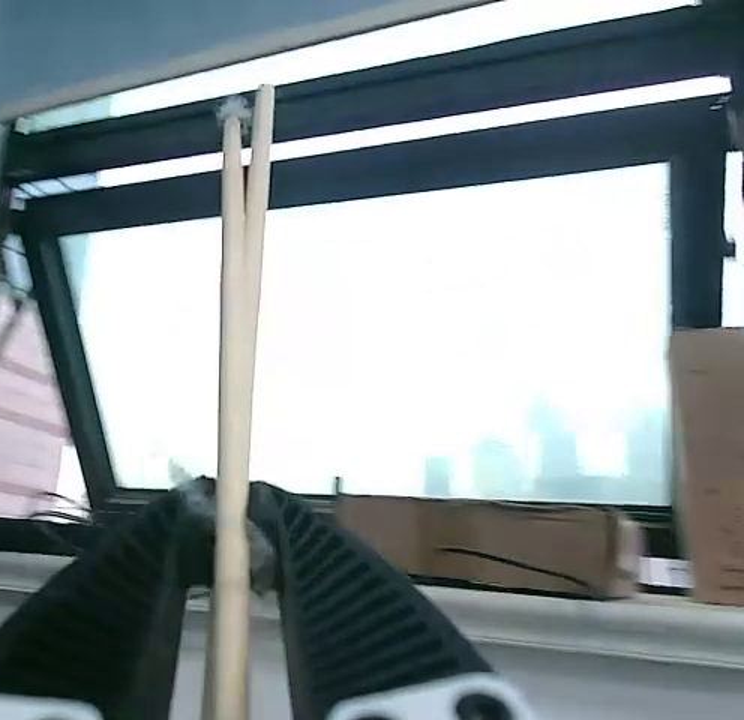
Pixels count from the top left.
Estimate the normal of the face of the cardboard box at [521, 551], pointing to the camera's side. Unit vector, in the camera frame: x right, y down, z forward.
(-0.47, -0.26, -0.85)

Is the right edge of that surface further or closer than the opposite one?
Closer

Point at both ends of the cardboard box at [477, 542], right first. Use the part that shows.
[640, 570] and [333, 518]

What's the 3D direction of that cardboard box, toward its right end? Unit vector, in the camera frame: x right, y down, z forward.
(0.89, 0.01, -0.46)

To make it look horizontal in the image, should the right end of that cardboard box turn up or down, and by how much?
Turn it up by 9 deg

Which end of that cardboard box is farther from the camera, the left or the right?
Left

